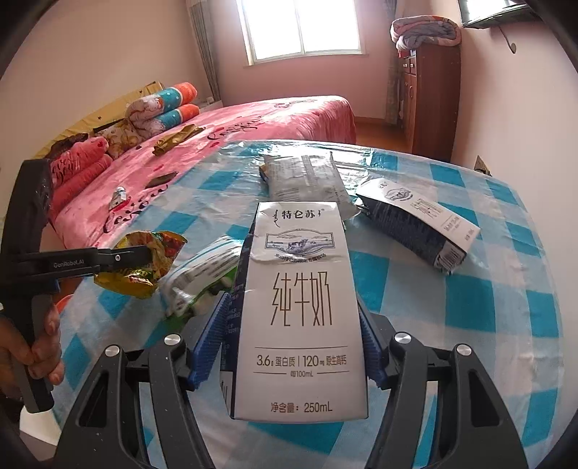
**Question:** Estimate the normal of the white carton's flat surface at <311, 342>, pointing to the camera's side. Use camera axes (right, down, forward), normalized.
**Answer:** [-0.03, -0.67, -0.74]

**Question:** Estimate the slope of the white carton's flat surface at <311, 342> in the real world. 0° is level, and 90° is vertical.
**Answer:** 6°

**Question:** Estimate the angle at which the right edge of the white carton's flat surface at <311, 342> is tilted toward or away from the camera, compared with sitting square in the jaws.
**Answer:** 1° toward

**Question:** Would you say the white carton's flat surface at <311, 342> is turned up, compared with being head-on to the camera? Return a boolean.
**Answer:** True

